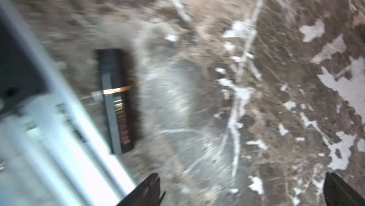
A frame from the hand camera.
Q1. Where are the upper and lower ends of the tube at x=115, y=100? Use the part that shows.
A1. x=107, y=48 and x=124, y=153

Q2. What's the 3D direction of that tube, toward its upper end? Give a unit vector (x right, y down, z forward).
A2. (-0.14, -0.96, -0.23)

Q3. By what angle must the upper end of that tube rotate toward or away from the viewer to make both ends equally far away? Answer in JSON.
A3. {"turn": "away", "degrees": 10}

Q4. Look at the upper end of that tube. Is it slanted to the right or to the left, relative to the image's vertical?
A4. left

